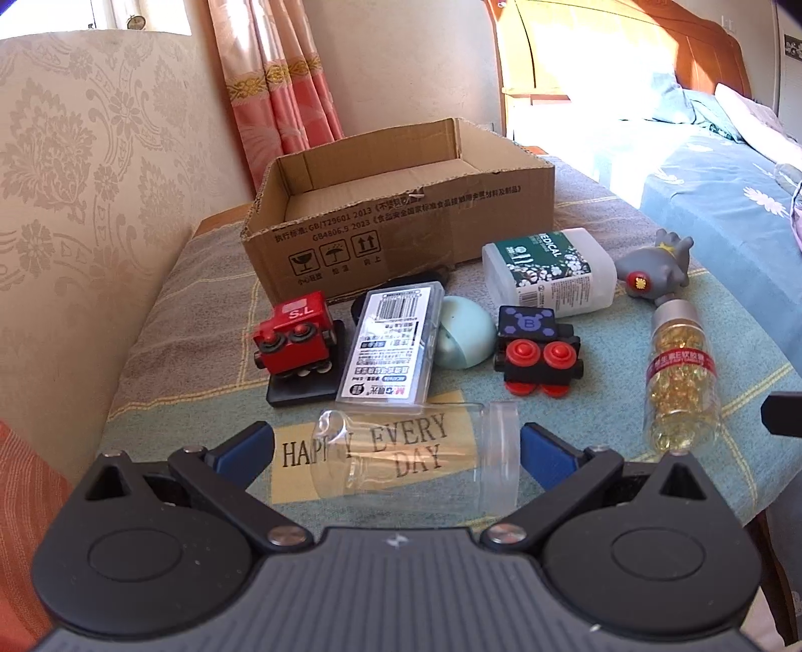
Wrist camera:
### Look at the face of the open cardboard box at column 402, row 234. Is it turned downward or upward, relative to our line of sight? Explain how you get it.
Normal (right, down, forward): (0.23, 0.64, -0.73)
Result: downward

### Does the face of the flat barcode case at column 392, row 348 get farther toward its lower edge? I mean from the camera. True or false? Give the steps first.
Normal (right, down, forward): (-0.41, -0.55, -0.72)
Result: false

